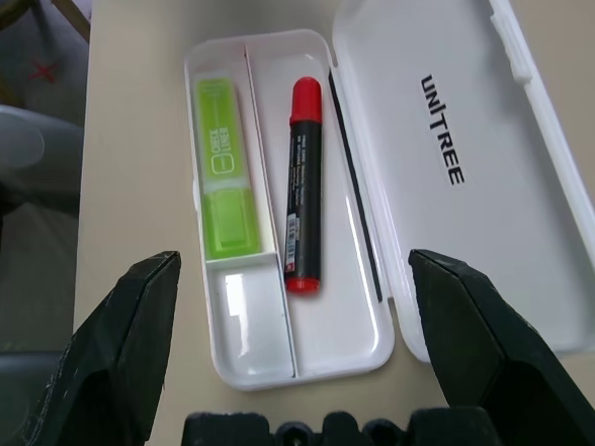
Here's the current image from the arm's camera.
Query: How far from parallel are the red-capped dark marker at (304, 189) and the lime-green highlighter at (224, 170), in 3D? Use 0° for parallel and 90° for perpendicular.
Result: 10°
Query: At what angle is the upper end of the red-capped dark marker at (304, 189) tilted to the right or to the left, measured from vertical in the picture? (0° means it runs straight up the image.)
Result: 1° right
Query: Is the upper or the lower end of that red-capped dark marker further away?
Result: upper
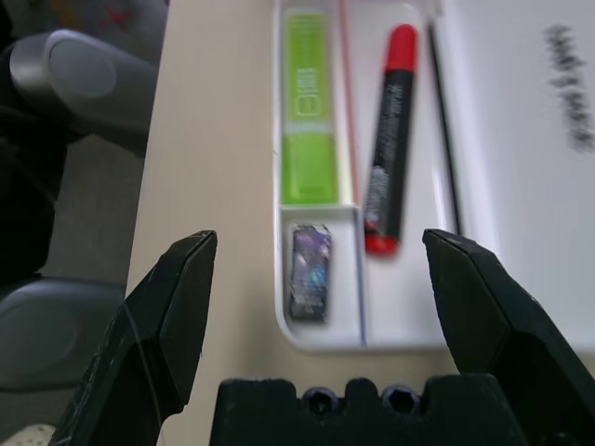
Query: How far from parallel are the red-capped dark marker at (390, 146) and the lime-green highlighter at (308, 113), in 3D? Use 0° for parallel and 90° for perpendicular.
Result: 11°
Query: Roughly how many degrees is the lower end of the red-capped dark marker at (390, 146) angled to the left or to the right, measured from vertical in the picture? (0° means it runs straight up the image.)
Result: 6° left
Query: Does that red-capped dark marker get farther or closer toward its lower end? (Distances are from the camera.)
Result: closer
